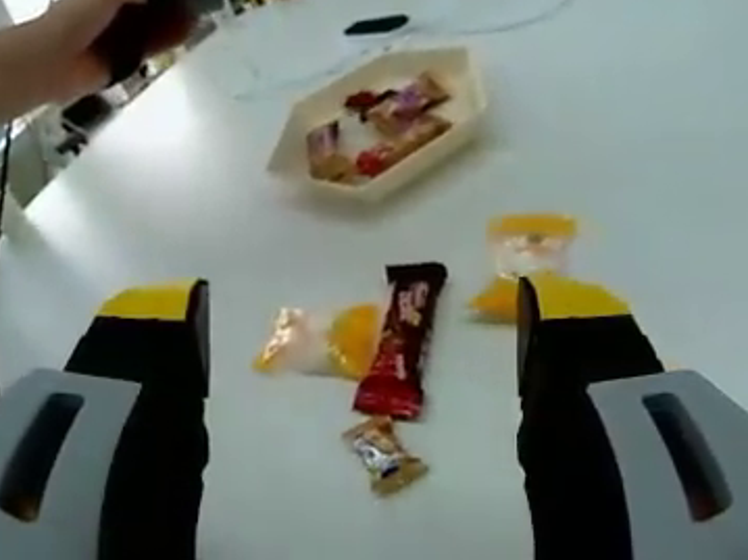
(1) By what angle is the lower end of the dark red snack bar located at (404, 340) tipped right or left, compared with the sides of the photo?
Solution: 13° left
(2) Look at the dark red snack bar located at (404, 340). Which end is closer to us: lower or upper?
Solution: Lower
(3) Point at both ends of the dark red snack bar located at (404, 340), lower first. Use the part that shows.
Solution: (385, 417) and (421, 261)
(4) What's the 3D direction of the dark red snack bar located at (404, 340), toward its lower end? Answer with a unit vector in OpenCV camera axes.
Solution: (-0.22, 0.85, -0.48)
